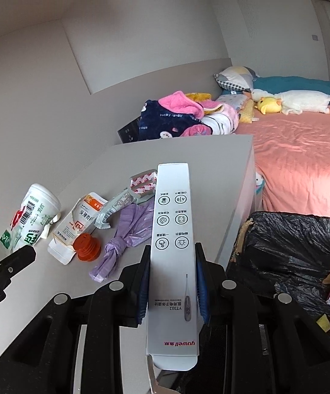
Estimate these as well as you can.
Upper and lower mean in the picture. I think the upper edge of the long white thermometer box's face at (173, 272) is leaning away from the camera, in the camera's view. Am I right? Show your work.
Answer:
Normal (right, down, forward): [-0.02, -0.60, -0.80]
Result: Yes.
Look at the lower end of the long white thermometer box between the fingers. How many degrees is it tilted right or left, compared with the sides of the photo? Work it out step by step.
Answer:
Ends: lower (172, 370); upper (173, 162)
Result: 0°.
